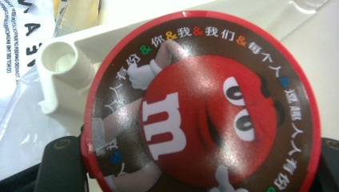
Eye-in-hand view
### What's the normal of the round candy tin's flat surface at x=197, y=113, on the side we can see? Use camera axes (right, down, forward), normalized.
x=-0.01, y=-0.13, z=-0.99

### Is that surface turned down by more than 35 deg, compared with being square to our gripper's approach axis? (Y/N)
N

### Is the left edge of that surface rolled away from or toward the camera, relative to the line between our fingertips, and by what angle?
away by 1 deg

